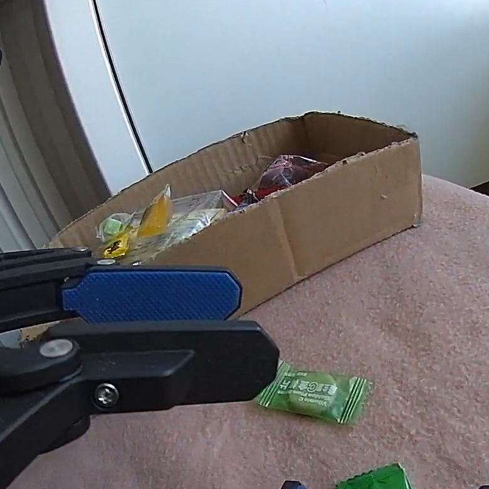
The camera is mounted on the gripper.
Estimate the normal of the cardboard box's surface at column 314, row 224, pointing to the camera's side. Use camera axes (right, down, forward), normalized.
(0.40, 0.40, -0.83)
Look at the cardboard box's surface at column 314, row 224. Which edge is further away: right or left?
The right edge
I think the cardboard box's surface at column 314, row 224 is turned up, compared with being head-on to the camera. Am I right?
No
